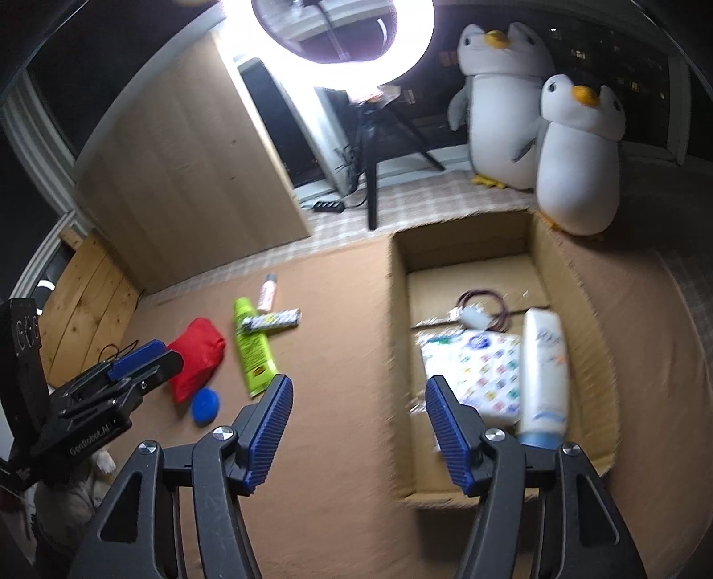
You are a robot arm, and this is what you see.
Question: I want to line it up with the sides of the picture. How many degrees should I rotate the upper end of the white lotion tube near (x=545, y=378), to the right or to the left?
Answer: 0 degrees.

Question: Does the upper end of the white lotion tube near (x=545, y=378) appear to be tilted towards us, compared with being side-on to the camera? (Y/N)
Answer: N

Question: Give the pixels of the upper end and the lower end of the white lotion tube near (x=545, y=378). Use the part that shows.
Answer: (x=541, y=307) and (x=541, y=449)

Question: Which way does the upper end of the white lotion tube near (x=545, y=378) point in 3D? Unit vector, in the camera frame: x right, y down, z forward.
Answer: x=0.29, y=-0.76, z=0.58

